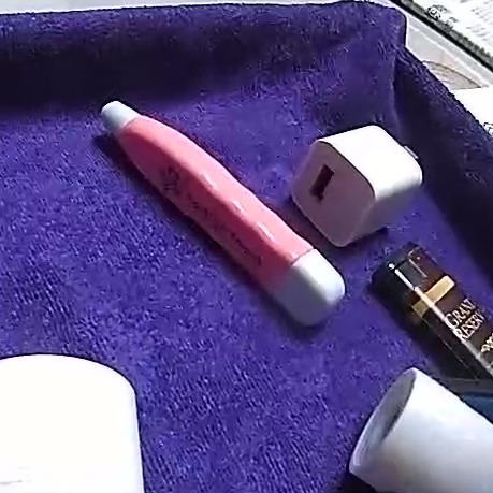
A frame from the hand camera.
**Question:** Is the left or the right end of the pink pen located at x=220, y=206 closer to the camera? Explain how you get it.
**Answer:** Ends: left x=103, y=106; right x=330, y=312
Axis, right to left (right, down, forward): [-0.69, -0.65, 0.30]
Result: Right

